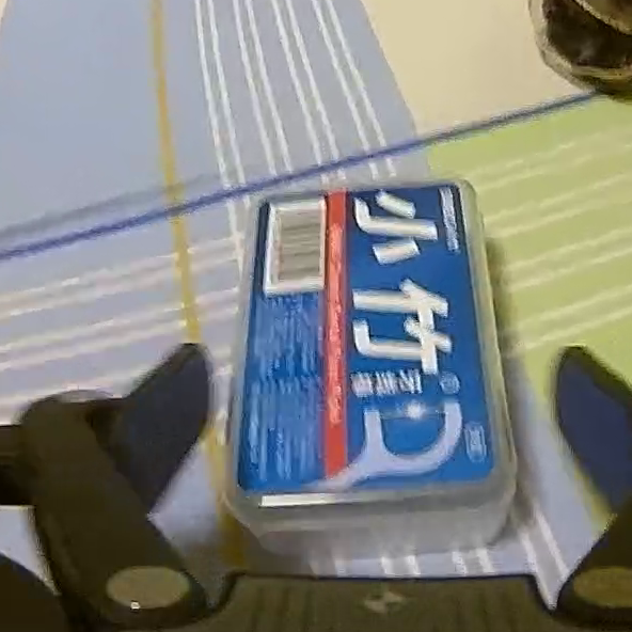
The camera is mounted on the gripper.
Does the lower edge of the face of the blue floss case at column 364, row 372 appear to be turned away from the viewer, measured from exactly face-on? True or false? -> false
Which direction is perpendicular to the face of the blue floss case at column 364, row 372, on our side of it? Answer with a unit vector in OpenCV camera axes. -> [-0.14, -0.54, -0.83]
